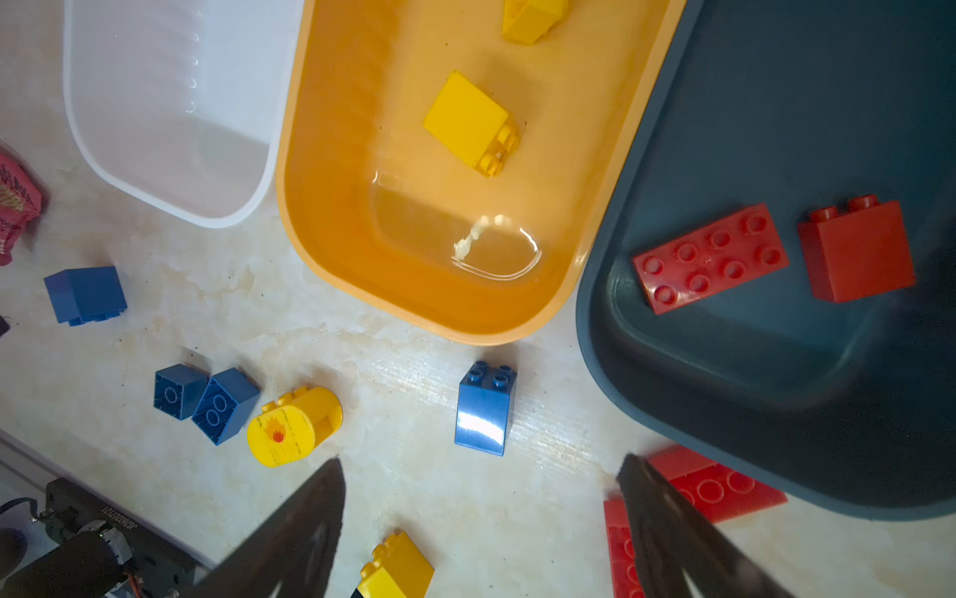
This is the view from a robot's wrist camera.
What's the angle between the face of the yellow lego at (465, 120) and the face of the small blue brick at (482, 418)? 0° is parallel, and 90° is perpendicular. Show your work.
Normal (right, down, forward): [-0.26, 0.18, -0.95]
Other normal: [-0.26, 0.17, -0.95]
Result: 1 degree.
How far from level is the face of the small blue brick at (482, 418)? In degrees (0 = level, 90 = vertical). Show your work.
Normal (right, down, forward): [-0.26, 0.17, -0.95]
Up: [-0.26, 0.18, -0.95]
Result: 1 degree.
